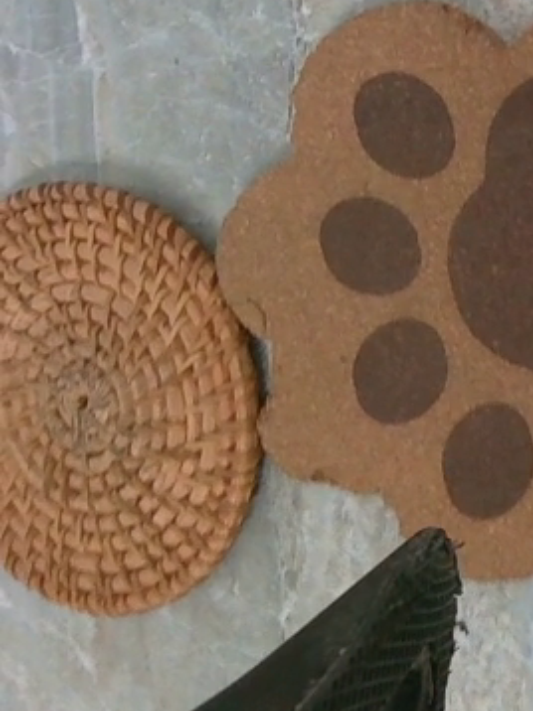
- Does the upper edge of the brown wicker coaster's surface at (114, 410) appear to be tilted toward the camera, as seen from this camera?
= Yes.
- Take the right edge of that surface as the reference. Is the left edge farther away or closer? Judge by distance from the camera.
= Farther away.
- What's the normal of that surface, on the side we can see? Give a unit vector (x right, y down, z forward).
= (-0.68, 0.16, -0.72)
